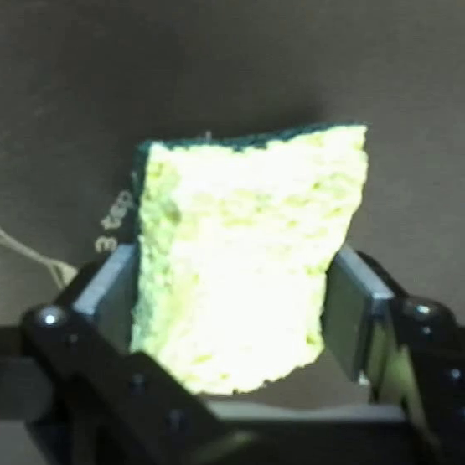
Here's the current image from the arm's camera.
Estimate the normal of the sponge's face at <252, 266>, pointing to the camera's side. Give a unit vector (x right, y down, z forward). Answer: (0.38, 0.39, -0.84)
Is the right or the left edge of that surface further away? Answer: Right
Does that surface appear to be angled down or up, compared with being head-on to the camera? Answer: Down
